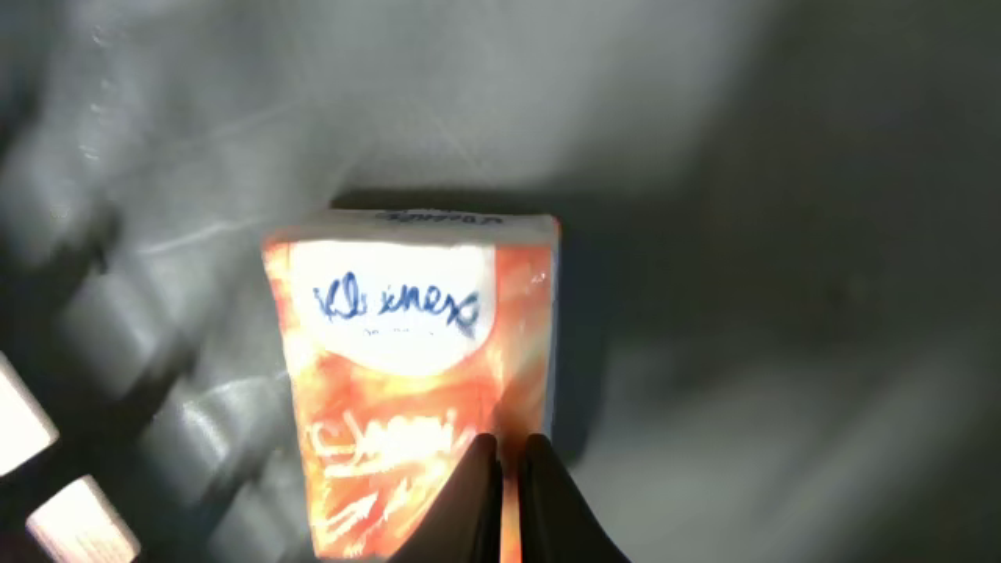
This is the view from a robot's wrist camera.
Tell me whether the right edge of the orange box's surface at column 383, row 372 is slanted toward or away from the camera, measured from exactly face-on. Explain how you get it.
Normal (right, down, forward): x=-0.14, y=0.28, z=-0.95
Result: toward
